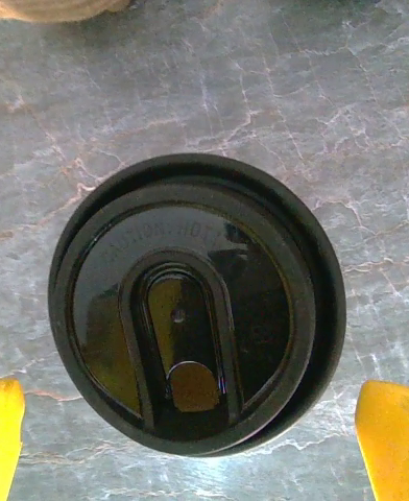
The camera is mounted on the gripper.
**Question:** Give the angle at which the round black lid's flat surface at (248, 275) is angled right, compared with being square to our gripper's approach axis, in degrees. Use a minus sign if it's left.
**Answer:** -10

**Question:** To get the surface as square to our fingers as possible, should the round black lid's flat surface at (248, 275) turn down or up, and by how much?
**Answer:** turn it 17 degrees down

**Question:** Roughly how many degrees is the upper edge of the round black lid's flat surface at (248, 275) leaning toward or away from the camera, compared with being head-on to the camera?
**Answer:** 12 degrees toward

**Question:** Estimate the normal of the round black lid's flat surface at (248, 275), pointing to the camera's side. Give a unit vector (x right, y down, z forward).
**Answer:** [-0.13, 0.16, -0.98]

